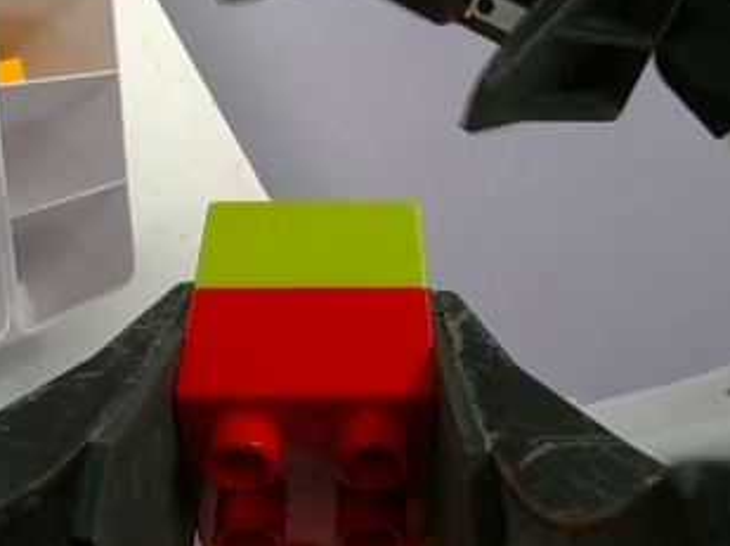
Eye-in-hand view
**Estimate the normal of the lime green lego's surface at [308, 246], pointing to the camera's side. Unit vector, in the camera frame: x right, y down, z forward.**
[0.00, -0.74, -0.68]

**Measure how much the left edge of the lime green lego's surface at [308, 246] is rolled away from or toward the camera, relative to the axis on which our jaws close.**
0 degrees

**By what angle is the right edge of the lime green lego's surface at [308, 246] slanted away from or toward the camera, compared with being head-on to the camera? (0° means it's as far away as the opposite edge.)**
toward the camera by 3 degrees

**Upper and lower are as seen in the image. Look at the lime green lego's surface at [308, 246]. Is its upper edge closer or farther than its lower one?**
farther

